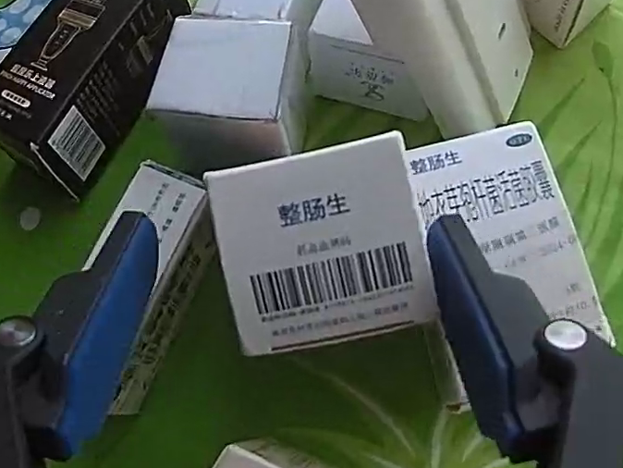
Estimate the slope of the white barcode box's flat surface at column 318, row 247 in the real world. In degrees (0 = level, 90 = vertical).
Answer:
18°.
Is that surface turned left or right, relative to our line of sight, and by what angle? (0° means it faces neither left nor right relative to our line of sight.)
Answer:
Left by 2°.
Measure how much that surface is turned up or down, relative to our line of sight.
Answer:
0°.
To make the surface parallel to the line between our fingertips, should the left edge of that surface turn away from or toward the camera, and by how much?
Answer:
Turn it toward the camera by 5°.
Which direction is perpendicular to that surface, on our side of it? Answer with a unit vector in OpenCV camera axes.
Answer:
x=-0.05, y=-0.02, z=-1.00
